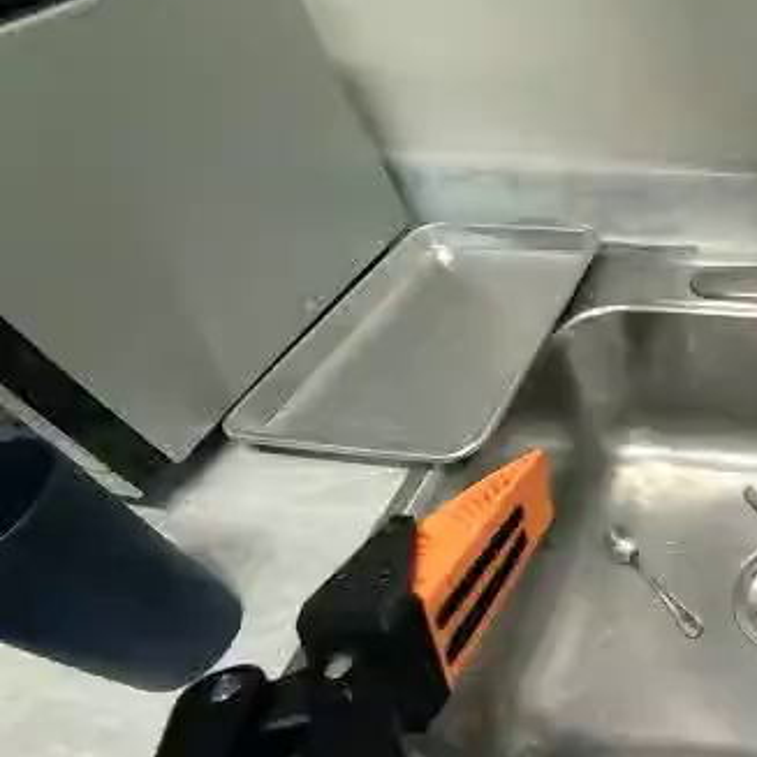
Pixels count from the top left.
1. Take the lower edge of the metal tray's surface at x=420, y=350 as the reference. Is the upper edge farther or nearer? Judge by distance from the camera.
Farther
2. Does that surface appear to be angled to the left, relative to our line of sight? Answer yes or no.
Yes
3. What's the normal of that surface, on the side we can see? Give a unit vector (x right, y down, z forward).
(-0.41, -0.68, -0.61)
